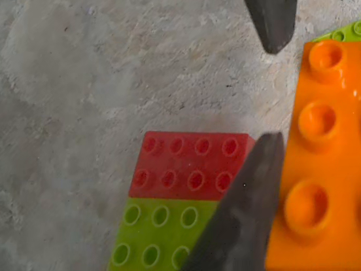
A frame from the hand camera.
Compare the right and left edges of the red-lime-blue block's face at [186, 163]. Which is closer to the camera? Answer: The right edge.
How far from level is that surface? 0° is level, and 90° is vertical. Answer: 2 degrees.
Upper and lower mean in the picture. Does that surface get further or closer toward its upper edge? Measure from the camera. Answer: Further.
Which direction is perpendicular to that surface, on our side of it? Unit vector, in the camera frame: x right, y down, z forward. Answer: [-0.41, -0.24, -0.88]
